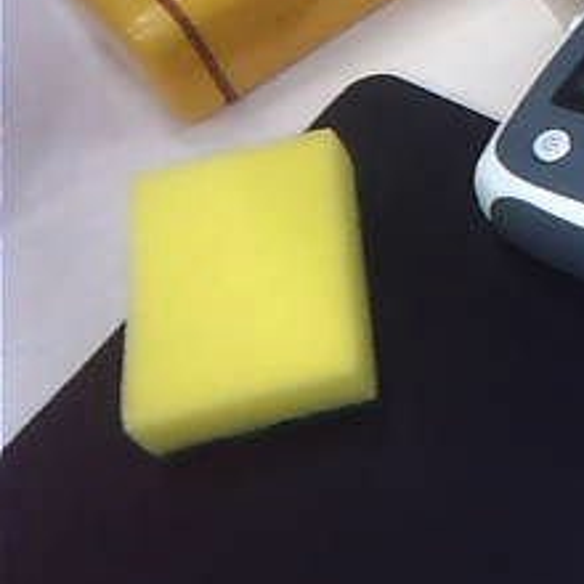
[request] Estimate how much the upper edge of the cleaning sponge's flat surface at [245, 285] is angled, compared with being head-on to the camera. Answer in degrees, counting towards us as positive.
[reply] -30
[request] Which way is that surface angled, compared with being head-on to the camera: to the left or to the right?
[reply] left
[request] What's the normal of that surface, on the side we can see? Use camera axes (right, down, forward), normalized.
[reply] [-0.29, -0.46, -0.84]
